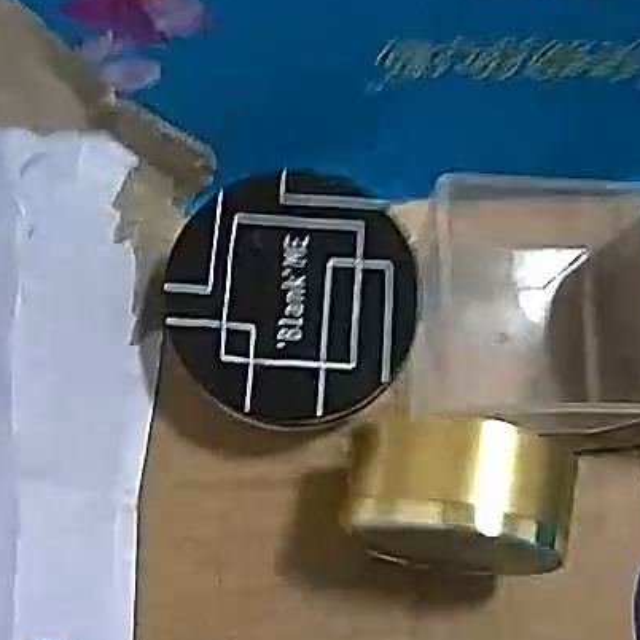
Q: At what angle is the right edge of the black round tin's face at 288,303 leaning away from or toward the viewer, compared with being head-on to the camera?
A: 0 degrees
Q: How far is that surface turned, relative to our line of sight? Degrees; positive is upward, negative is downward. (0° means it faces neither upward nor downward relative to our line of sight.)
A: 12
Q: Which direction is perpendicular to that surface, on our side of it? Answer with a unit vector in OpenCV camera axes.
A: [0.02, -0.19, -0.98]
